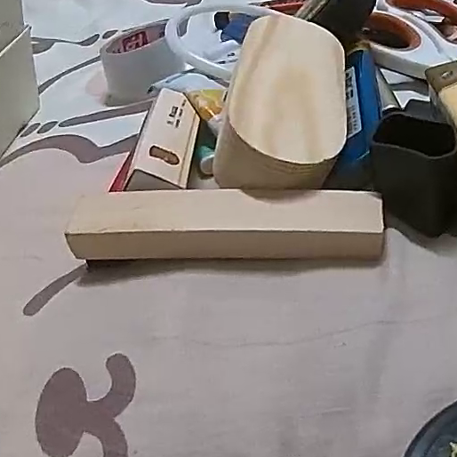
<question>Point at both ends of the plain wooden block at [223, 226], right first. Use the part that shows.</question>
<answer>[384, 226] and [65, 232]</answer>
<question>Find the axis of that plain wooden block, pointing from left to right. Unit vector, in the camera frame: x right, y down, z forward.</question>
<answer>x=0.98, y=0.00, z=-0.20</answer>
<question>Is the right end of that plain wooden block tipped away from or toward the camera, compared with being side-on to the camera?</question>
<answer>toward the camera</answer>
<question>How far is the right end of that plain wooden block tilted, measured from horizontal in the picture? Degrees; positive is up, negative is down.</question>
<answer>1</answer>
